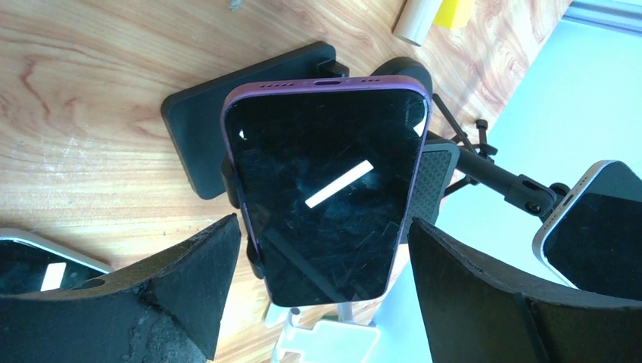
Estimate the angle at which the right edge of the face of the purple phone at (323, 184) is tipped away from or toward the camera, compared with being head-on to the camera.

4 degrees away

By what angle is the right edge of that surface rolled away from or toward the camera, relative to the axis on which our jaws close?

4 degrees away

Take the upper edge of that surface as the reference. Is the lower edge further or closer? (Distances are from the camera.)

further

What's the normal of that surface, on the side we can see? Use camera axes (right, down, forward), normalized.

[0.05, 0.63, -0.77]

